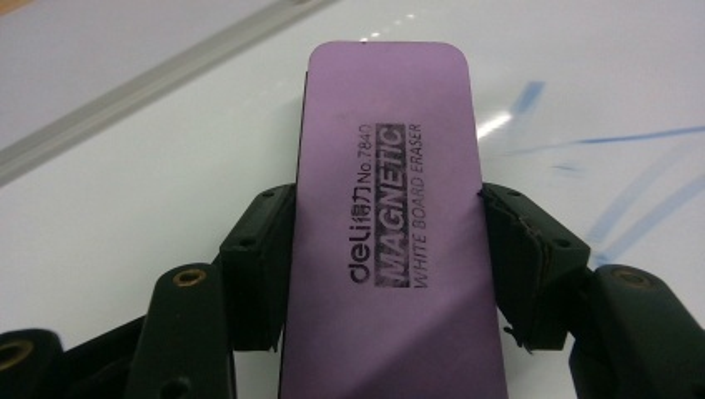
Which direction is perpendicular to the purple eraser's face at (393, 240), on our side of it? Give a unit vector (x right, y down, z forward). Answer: (0.00, -0.34, -0.94)
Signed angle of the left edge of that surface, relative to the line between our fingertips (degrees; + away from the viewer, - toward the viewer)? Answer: 0
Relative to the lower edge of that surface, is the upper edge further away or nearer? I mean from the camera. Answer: Further away
